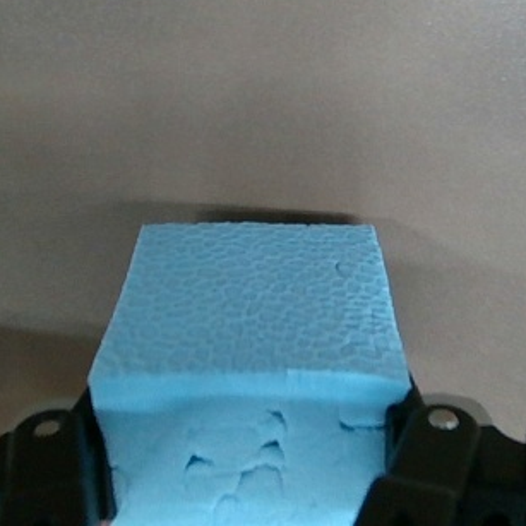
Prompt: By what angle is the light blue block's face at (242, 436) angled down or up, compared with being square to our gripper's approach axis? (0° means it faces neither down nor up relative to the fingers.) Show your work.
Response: Normal (right, down, forward): x=0.00, y=0.38, z=-0.93
Fingers: x=0.05, y=-0.33, z=0.94
Result: 3 degrees down

